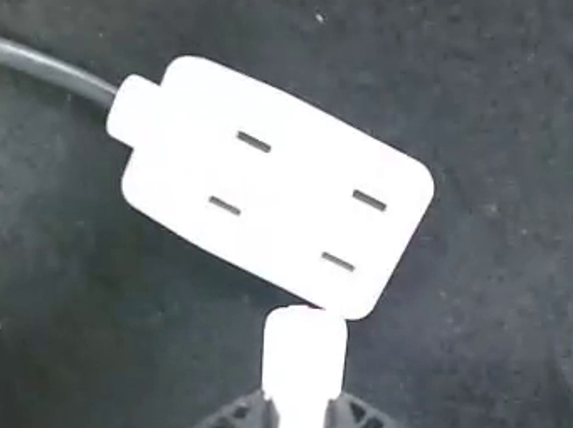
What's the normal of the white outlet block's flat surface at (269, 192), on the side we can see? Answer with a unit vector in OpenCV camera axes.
x=-0.14, y=0.13, z=-0.98
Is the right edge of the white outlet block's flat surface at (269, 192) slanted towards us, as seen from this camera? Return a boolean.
true
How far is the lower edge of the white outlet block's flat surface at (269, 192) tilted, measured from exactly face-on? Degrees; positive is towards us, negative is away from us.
-6
